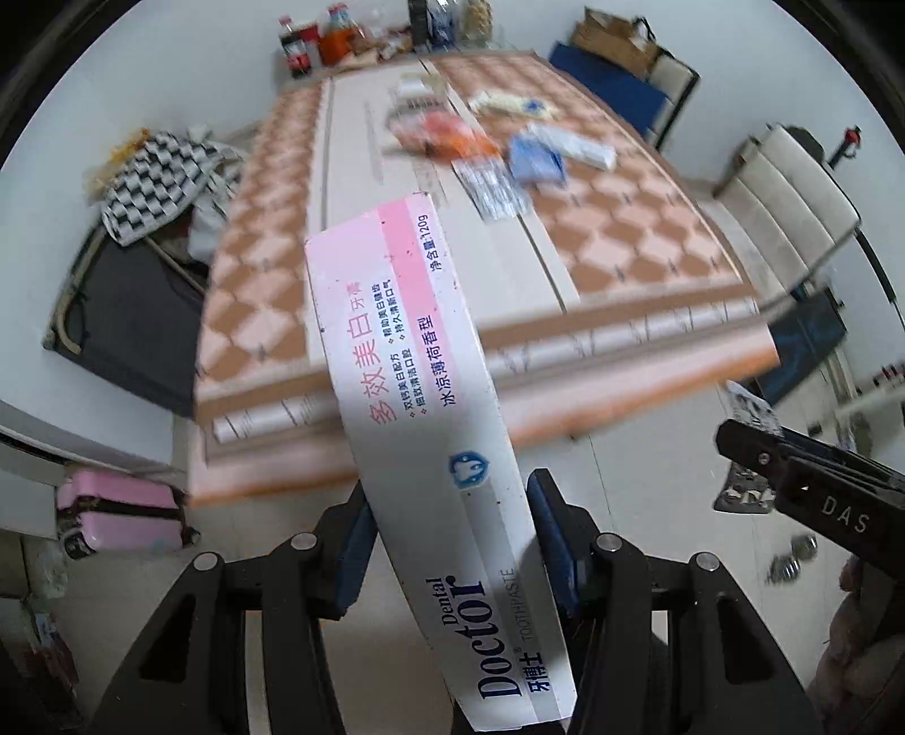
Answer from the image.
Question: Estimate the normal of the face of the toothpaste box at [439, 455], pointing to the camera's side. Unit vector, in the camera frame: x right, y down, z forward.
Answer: x=-0.13, y=-0.05, z=-0.99

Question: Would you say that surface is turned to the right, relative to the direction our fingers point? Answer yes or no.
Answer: No.

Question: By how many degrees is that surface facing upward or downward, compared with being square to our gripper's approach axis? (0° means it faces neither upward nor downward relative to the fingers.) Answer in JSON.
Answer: {"direction": "up", "degrees": 15}

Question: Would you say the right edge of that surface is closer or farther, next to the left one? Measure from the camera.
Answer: Closer.

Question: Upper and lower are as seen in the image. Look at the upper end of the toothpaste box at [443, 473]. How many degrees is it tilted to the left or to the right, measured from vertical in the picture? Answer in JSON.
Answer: {"direction": "left", "degrees": 17}

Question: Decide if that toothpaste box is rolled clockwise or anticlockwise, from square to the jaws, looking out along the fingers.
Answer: Anticlockwise.

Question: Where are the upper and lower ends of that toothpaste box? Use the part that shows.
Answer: [368, 205] and [530, 730]

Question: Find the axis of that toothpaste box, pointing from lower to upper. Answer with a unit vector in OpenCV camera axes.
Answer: x=-0.28, y=-0.96, z=0.09

